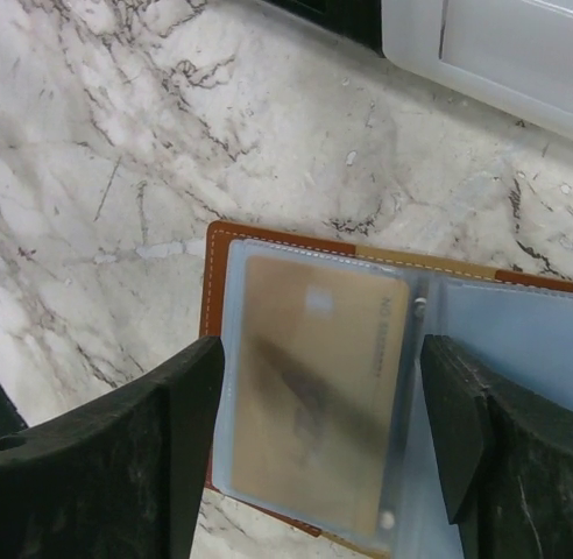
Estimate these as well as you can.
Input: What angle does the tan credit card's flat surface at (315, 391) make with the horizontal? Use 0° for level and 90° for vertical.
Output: 5°
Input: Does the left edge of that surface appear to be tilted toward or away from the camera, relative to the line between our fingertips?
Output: away
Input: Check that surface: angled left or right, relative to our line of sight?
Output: left
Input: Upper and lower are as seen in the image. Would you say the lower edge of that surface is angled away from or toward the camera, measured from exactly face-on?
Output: away
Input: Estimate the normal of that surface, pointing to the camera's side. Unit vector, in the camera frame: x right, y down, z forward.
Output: [-0.48, 0.13, -0.87]
